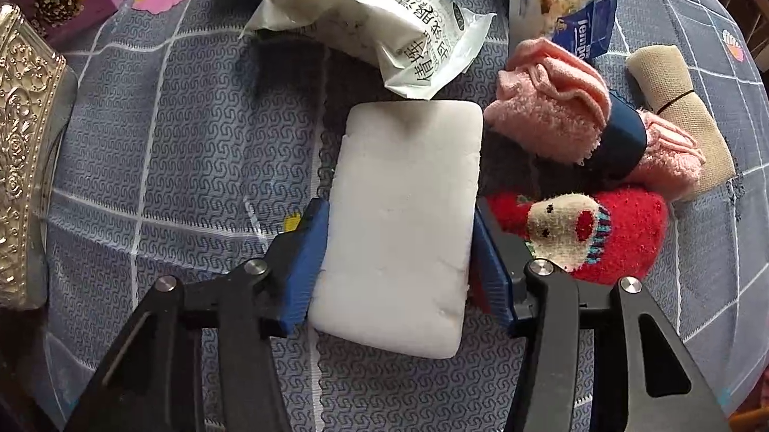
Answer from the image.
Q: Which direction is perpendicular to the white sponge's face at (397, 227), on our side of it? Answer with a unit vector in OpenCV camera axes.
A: x=-0.30, y=-0.13, z=-0.95
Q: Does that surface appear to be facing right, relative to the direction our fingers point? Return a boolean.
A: False
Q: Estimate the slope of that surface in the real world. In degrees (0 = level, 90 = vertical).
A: 19°
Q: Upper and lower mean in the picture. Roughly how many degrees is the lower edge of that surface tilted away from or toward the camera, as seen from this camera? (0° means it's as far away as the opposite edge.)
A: 6° toward the camera
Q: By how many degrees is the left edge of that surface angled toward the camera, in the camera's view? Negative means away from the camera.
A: -15
